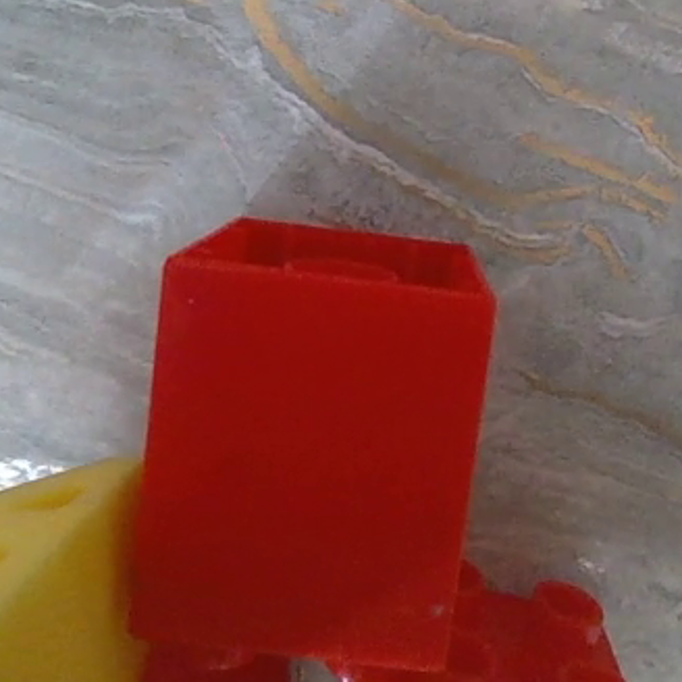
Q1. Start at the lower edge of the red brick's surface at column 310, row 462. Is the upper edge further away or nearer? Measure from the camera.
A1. nearer

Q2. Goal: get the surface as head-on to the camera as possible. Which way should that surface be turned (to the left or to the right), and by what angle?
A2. turn it 8 degrees to the right

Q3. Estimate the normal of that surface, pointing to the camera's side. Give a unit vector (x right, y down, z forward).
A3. [-0.09, 0.26, -0.96]

